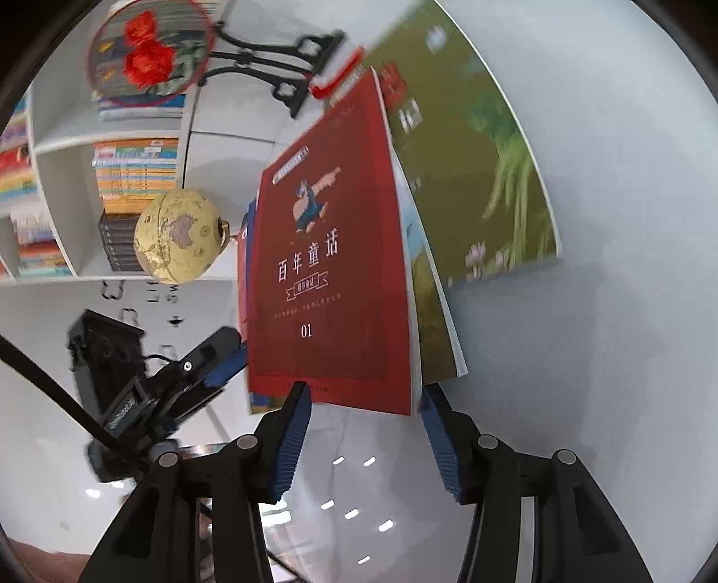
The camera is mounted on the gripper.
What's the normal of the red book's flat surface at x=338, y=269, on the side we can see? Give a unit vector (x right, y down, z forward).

x=-0.69, y=-0.13, z=-0.72

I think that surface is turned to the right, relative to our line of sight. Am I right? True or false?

False.

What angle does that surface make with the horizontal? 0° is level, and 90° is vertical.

14°.

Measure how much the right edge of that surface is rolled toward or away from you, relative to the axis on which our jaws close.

43° toward me.

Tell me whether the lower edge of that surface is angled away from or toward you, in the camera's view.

Toward me.

